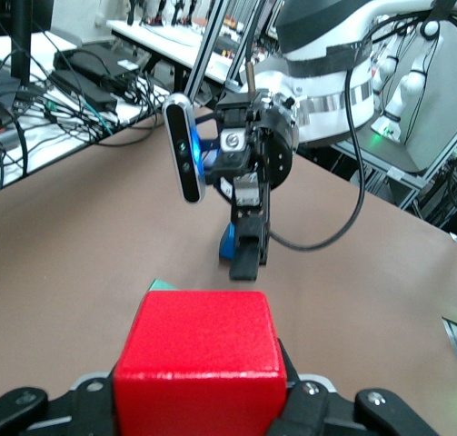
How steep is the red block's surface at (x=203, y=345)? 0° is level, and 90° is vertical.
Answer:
26 degrees
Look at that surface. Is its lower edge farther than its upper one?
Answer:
Nope
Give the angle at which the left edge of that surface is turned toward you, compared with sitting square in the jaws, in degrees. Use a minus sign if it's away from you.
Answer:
2
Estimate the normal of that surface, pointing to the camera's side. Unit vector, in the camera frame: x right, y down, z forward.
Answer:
[0.01, -0.94, -0.33]
